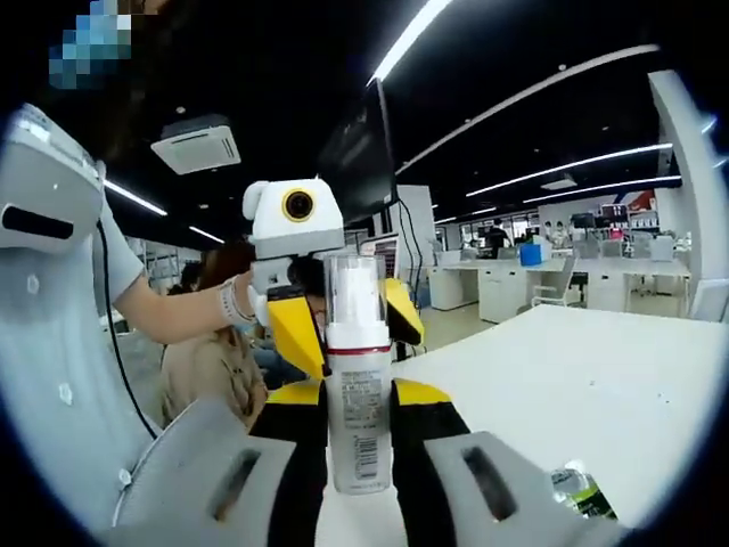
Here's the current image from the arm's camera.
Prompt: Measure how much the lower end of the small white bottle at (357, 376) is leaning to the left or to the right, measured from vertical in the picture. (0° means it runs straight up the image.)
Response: right by 3 degrees

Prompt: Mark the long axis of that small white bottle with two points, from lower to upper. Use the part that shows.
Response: (364, 493) and (351, 256)

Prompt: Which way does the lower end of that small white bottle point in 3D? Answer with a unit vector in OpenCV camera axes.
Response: (0.05, 0.98, -0.20)

